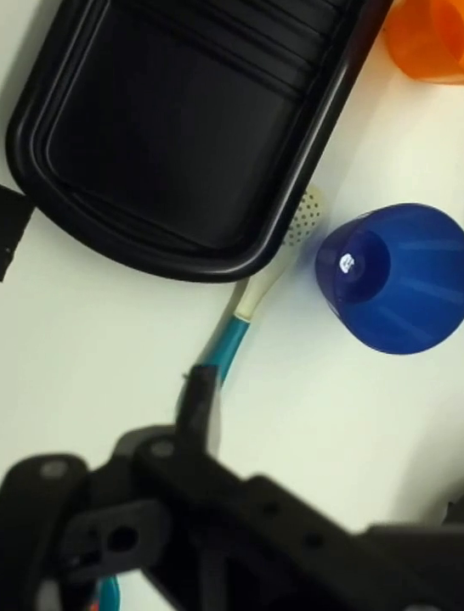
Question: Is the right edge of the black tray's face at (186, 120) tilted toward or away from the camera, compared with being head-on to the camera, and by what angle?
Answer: away by 7 deg

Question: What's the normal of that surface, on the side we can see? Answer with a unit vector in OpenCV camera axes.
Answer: (0.18, 0.15, -0.97)

